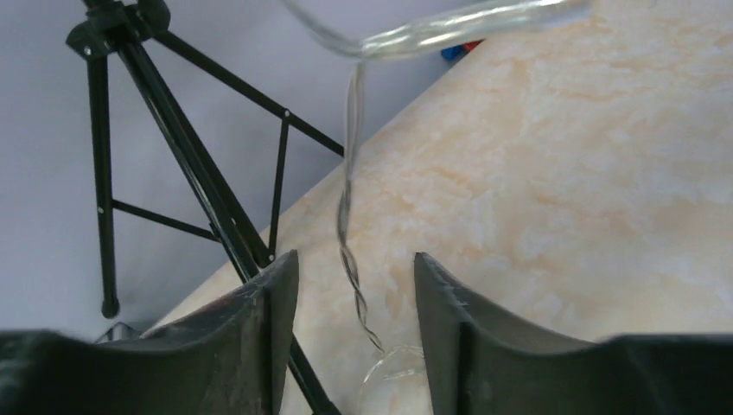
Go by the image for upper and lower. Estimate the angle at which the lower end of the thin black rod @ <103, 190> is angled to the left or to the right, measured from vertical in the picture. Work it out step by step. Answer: Ends: lower <111, 318>; upper <96, 56>
Result: Right by 3°.
